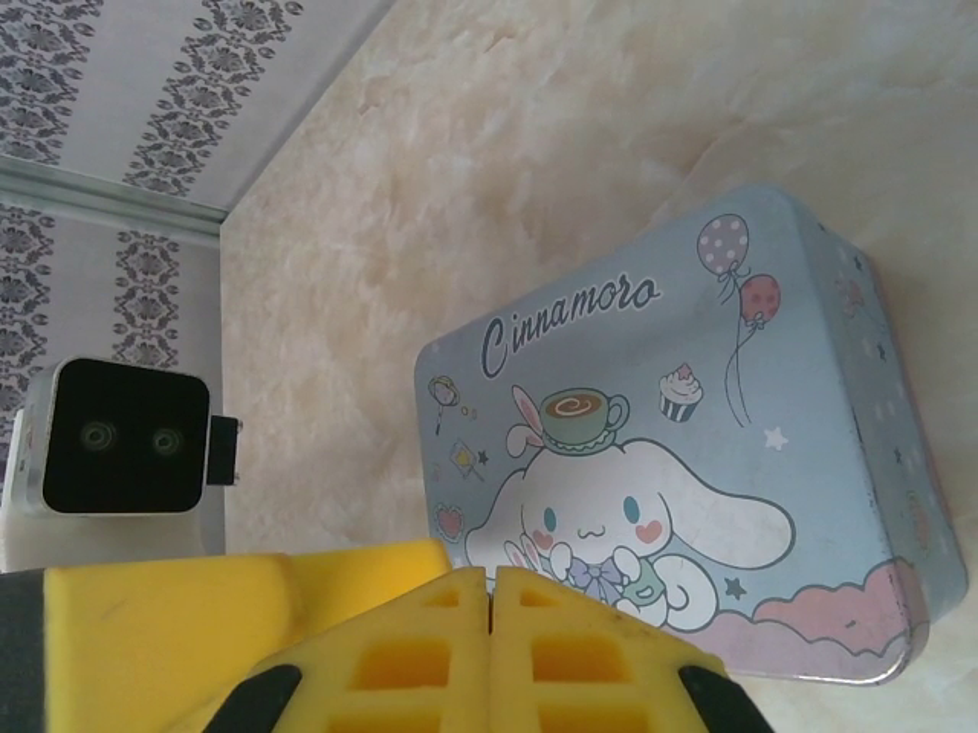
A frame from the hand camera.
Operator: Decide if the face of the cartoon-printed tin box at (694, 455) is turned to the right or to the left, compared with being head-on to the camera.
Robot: To the left
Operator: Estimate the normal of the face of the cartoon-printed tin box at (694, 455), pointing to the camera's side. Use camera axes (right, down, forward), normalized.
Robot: [-0.75, -0.06, -0.66]
